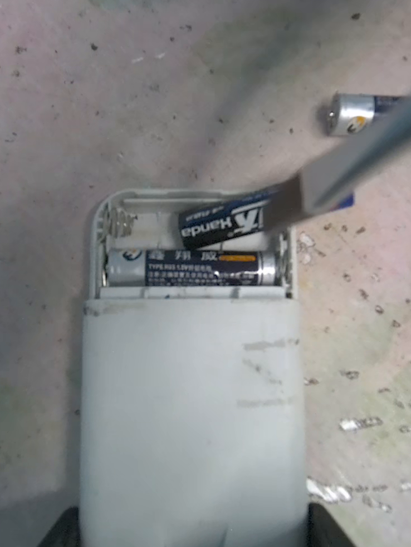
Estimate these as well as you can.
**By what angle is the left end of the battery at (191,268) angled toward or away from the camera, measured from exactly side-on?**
0 degrees

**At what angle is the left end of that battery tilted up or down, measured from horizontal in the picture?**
1 degree up

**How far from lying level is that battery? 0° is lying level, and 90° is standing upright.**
2 degrees

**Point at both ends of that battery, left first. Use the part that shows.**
(105,267) and (277,270)

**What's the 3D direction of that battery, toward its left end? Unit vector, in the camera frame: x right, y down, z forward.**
x=-1.00, y=-0.02, z=-0.04

